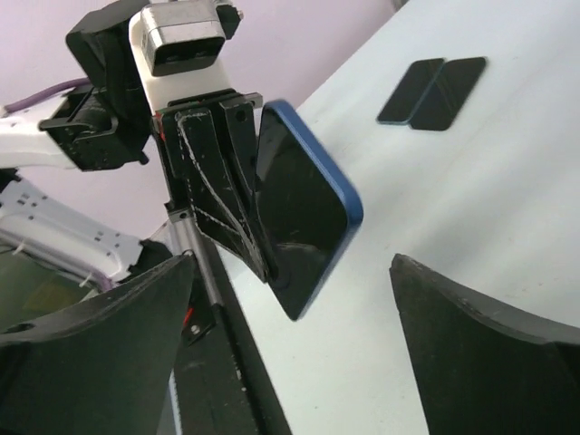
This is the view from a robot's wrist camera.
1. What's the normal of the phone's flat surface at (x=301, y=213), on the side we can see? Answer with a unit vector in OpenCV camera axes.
(-0.85, 0.38, -0.37)
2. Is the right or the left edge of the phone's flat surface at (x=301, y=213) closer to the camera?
The right edge
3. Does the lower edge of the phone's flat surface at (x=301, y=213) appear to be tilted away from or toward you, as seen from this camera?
Away from me
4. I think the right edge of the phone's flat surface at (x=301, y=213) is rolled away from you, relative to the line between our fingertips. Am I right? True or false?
False
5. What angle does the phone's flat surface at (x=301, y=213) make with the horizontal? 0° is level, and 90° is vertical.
59 degrees
